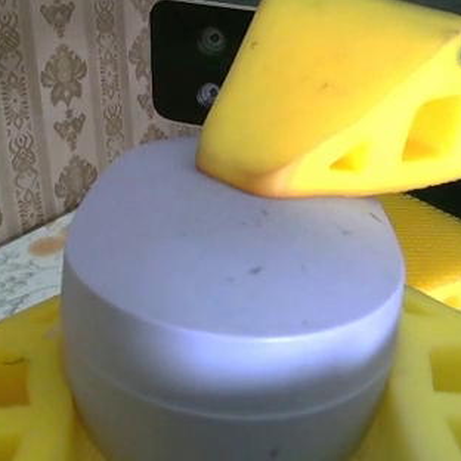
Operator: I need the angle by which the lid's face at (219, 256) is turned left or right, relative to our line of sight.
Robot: 8° right
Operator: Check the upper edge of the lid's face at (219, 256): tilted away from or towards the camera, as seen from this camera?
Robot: Away from the camera
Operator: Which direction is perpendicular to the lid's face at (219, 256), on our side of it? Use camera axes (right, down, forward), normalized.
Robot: (0.09, -0.83, -0.55)
